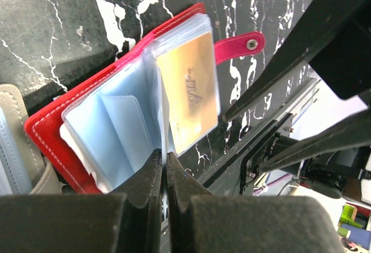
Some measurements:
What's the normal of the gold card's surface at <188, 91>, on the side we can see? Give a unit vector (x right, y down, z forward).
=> [0.69, 0.33, -0.64]
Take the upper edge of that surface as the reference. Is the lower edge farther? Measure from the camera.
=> yes
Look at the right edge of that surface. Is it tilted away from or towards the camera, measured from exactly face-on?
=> away
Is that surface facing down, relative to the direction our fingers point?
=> no
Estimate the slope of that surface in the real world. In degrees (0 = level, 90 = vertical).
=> 6°
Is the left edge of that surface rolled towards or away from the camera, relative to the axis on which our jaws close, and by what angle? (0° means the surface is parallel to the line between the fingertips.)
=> 40° towards
